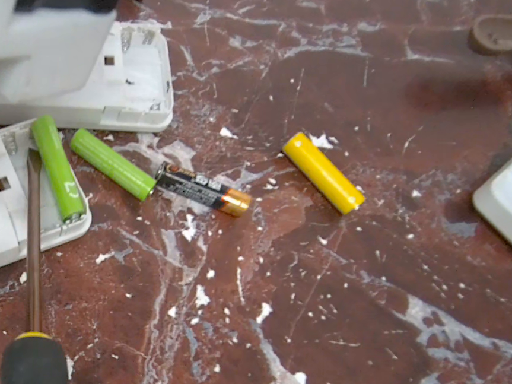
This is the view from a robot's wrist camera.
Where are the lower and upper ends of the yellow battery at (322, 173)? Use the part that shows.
(355, 208) and (291, 138)

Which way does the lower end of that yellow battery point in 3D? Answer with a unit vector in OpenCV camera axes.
[0.64, 0.76, -0.11]

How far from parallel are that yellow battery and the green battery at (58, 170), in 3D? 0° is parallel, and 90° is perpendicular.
17 degrees.

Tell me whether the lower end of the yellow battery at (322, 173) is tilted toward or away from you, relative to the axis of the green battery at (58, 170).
Away.

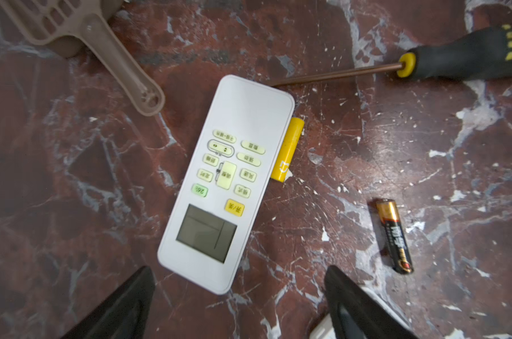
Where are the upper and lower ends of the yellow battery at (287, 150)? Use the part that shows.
(299, 118) and (276, 180)

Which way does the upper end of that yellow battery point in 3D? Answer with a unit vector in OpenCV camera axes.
[0.36, -0.93, 0.08]

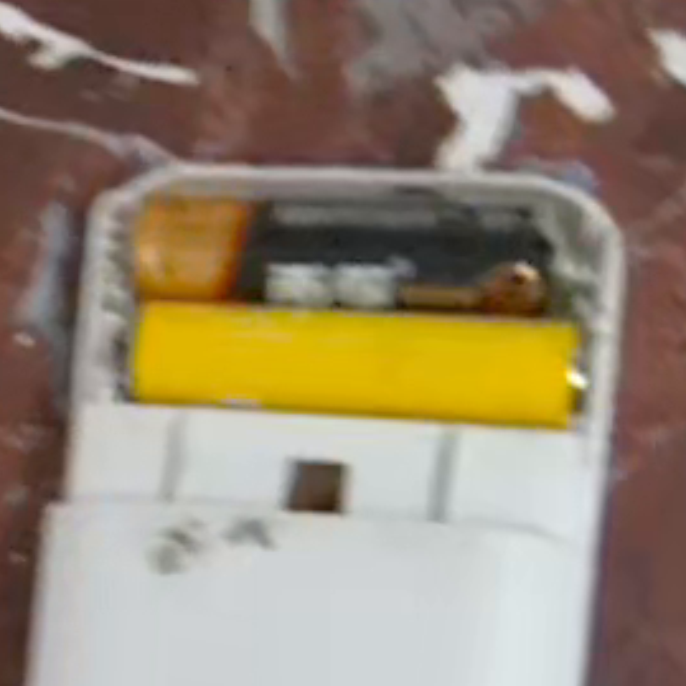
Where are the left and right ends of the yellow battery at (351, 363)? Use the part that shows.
(131, 349) and (582, 378)

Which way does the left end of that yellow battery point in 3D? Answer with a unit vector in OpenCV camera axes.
[-1.00, -0.08, 0.05]

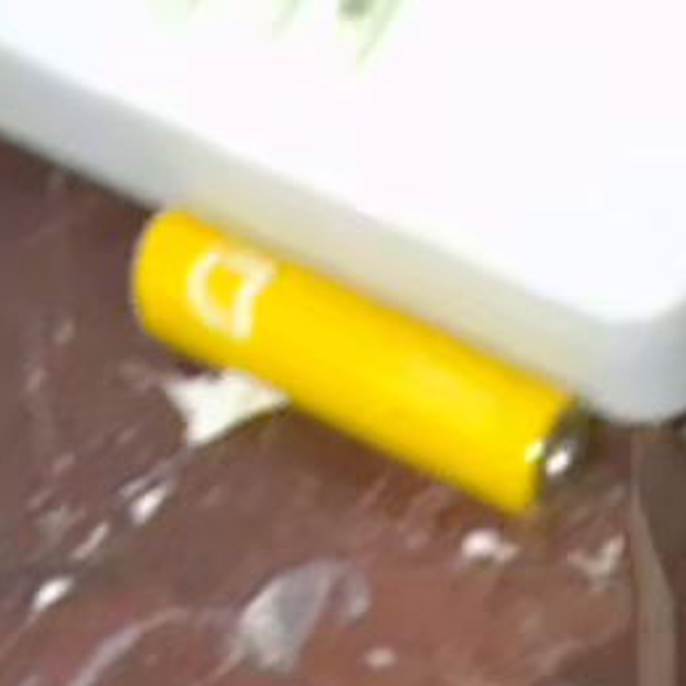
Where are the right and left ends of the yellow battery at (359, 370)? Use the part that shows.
(567, 474) and (135, 258)

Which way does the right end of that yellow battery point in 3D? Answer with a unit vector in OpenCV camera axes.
[0.83, 0.31, -0.46]

